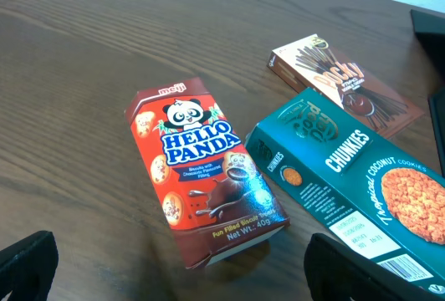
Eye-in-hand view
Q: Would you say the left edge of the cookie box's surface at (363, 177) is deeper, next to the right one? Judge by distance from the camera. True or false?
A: False
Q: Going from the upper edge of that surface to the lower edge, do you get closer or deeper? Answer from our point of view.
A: Closer
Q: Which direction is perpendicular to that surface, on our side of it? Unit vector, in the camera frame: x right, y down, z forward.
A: (0.21, -0.56, -0.80)
